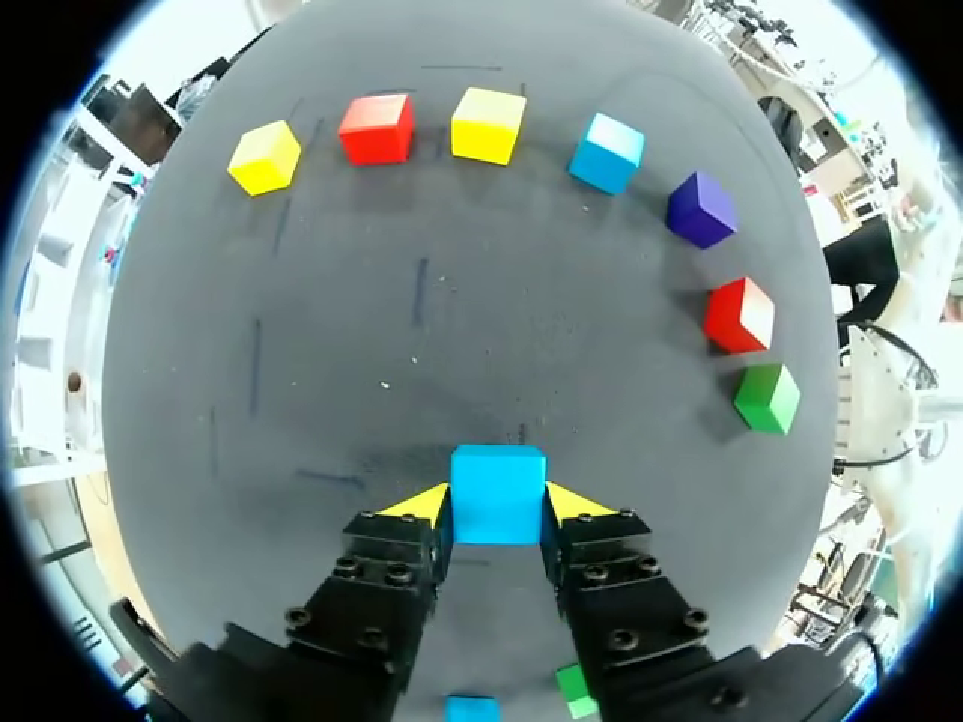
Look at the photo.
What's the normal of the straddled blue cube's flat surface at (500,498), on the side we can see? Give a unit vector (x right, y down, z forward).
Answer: x=-0.03, y=-0.09, z=-1.00
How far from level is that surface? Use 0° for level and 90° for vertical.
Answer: 5 degrees
